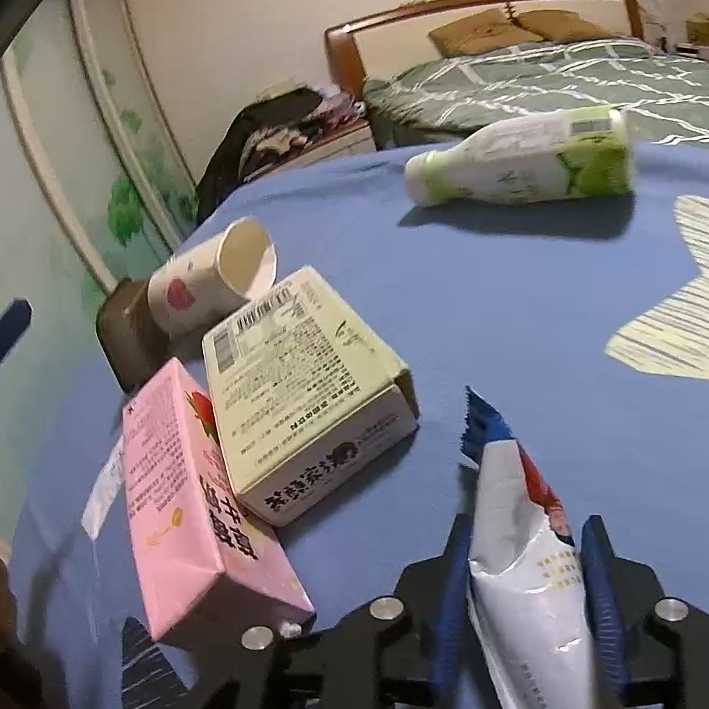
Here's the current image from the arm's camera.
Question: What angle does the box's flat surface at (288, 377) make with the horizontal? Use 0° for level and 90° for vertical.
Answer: 1 deg

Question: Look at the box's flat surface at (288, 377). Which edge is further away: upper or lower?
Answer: upper

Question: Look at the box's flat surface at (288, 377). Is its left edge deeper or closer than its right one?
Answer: deeper

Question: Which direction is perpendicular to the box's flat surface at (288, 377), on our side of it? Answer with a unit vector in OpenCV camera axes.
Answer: (-0.39, -0.67, -0.63)

